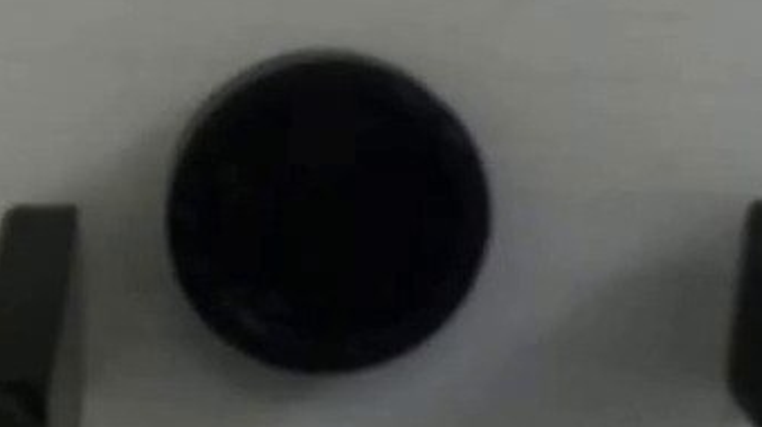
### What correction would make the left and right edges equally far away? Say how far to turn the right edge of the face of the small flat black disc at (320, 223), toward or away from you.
turn it 8 deg toward me

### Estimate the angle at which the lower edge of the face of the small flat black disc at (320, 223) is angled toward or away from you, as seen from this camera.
12 deg away

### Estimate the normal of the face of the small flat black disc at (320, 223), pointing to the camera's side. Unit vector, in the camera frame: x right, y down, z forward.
x=0.17, y=0.20, z=-0.96

